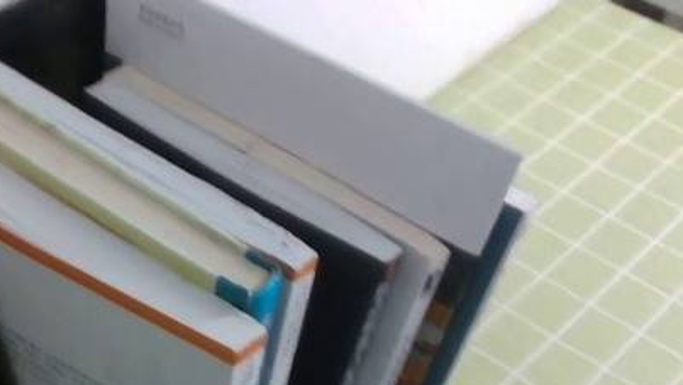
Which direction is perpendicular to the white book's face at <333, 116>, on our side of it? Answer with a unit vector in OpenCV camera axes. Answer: x=-0.57, y=0.33, z=-0.75
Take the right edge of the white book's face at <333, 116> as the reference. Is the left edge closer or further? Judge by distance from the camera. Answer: Further
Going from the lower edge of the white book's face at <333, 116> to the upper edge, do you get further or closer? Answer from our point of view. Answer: Closer
